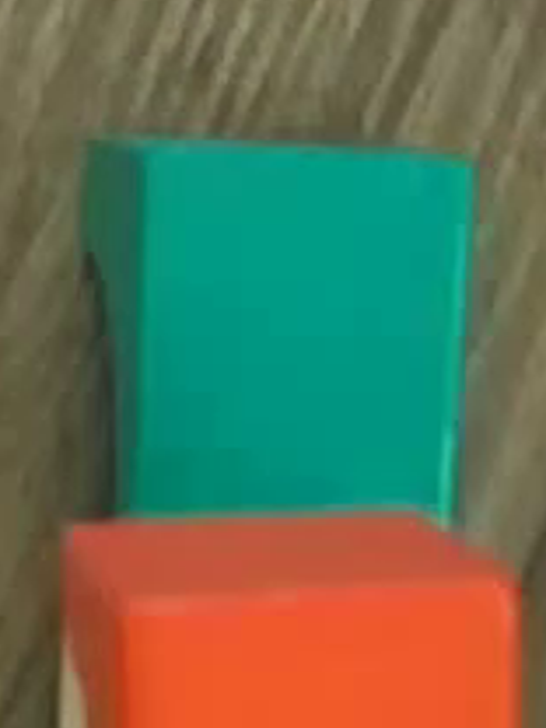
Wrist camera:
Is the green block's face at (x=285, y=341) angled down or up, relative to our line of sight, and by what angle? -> 4° down
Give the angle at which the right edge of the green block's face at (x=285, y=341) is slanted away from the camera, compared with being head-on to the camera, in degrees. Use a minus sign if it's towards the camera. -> 11
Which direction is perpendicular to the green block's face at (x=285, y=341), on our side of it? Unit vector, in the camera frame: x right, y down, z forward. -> x=0.19, y=0.08, z=-0.98
